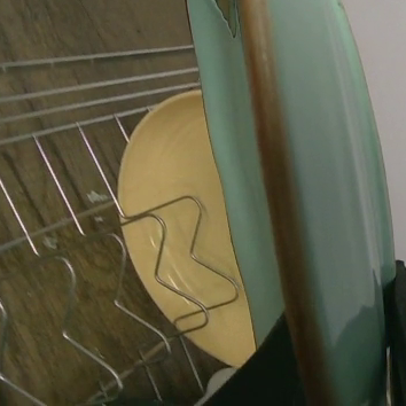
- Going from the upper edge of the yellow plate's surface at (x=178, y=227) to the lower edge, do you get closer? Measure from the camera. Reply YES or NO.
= NO
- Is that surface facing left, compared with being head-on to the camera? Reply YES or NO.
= YES
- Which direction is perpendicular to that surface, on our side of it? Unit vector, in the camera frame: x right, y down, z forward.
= x=-0.52, y=0.31, z=-0.79
